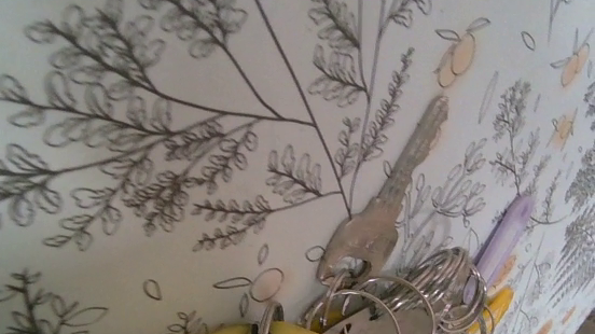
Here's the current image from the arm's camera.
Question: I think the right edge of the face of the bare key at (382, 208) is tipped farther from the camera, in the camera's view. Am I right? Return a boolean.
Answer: true

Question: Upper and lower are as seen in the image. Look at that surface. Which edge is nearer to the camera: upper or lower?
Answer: upper

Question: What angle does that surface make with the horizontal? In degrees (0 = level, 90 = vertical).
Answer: 1 degree

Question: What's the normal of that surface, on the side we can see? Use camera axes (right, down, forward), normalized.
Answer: (0.62, 0.39, -0.68)

